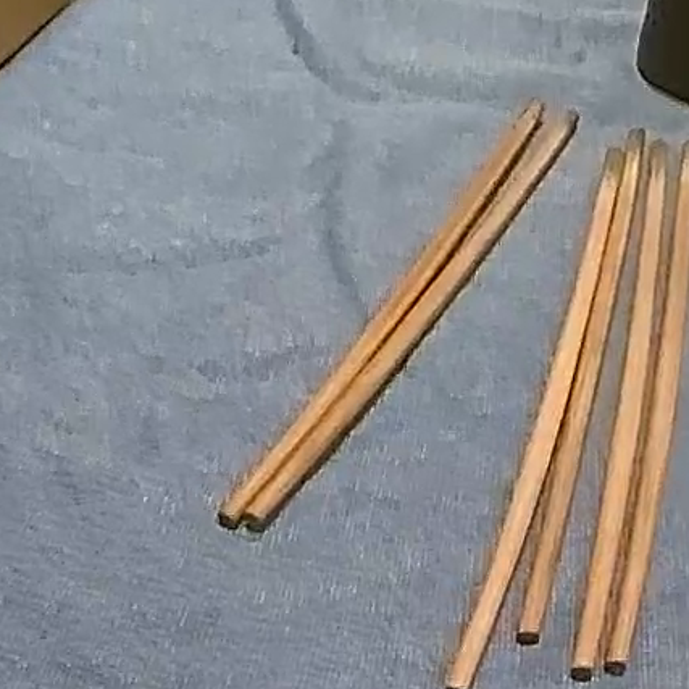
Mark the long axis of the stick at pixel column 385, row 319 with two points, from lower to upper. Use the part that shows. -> column 218, row 522 and column 540, row 103
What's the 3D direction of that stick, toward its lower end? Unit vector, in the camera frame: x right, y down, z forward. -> [-0.45, 0.59, -0.67]
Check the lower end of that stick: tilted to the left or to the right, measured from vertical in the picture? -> to the left
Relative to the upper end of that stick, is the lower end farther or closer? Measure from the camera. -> closer
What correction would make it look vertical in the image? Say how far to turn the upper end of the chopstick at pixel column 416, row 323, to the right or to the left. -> turn it to the left by 38 degrees
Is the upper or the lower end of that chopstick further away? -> the upper end
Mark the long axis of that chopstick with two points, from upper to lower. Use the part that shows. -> column 571, row 111 and column 249, row 522
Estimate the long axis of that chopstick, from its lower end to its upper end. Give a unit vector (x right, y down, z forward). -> [0.48, -0.58, 0.65]
